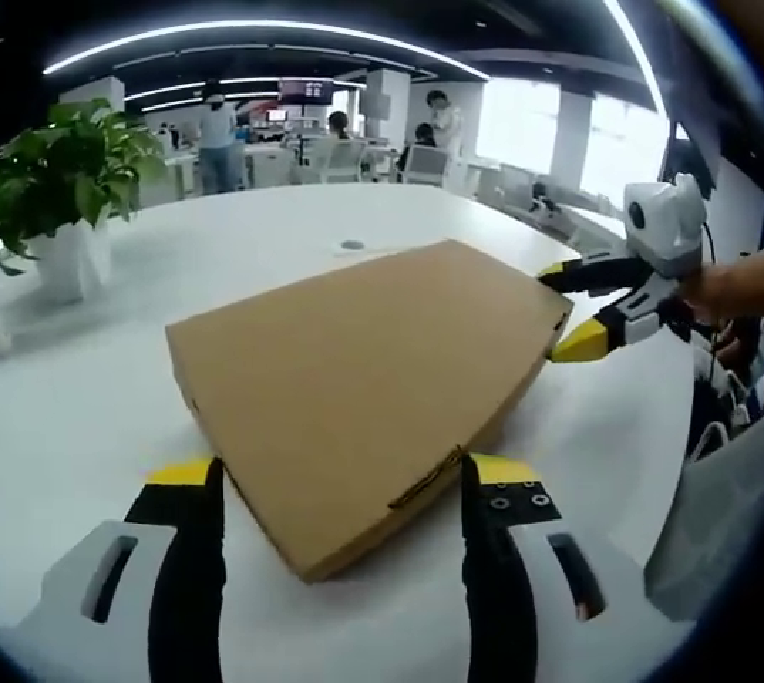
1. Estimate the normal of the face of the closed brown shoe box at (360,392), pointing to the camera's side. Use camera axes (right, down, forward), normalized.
[0.15, -0.75, -0.64]
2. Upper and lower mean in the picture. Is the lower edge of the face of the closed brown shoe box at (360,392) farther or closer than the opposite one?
Closer.
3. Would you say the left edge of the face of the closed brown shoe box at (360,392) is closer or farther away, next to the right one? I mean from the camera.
Closer.
